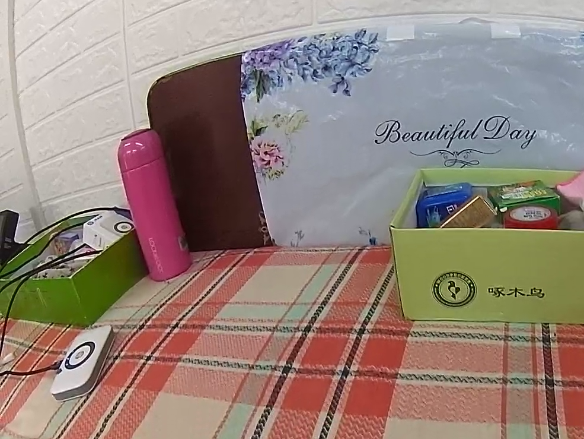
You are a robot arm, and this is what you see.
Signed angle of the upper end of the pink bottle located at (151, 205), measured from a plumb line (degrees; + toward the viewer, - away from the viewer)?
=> -5
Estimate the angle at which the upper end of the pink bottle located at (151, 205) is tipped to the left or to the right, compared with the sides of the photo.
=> Left by 14°
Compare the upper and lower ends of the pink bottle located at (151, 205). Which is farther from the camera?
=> Lower
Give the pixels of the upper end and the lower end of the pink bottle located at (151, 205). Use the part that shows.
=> (134, 131) and (172, 278)
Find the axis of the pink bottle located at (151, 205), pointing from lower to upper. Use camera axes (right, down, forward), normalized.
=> x=-0.21, y=-0.94, z=-0.27
